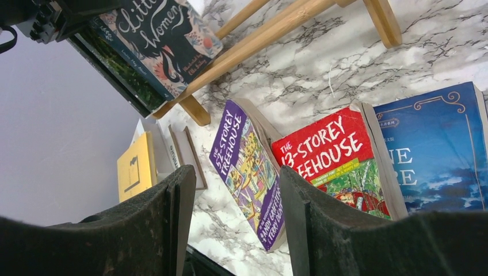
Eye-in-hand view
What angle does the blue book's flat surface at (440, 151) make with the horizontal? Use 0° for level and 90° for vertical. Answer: 4°.
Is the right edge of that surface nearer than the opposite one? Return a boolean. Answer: True
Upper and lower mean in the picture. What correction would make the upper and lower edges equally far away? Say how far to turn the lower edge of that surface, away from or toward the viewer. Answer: Turn it toward the viewer by 2°.
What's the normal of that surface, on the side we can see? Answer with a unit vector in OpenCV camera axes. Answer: [-0.79, 0.00, -0.61]
